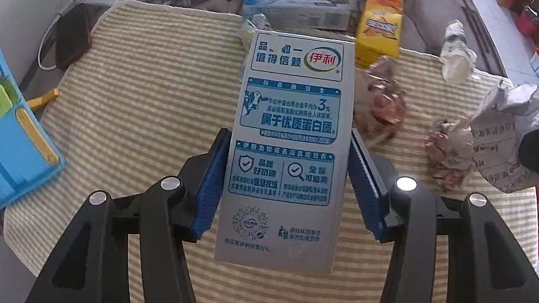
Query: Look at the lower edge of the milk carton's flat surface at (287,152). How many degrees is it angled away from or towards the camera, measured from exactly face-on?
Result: 3° towards the camera
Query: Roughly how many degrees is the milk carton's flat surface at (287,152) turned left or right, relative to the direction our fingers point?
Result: 0°
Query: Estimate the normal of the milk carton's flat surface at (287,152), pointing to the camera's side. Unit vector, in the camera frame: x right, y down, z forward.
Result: [-0.06, -0.05, -1.00]
